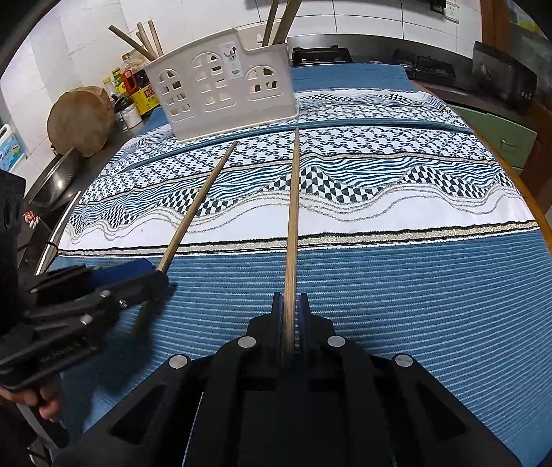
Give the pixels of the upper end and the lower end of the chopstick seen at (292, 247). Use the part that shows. (296, 128) and (286, 366)
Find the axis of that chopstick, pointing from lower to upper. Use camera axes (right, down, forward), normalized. (0.08, -0.79, 0.61)
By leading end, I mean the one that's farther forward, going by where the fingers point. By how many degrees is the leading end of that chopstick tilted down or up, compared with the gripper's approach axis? up by 40°
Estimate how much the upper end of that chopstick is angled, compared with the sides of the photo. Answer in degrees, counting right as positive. 2
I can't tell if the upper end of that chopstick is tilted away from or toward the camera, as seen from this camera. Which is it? away from the camera
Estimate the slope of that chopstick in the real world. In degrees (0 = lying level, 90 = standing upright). 2°
